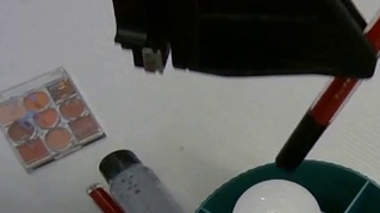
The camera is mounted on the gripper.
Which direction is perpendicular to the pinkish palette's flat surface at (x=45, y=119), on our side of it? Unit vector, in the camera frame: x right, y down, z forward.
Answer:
[-0.25, -0.60, -0.76]
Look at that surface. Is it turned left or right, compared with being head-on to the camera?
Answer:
left
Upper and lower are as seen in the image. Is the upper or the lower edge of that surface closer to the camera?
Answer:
the lower edge
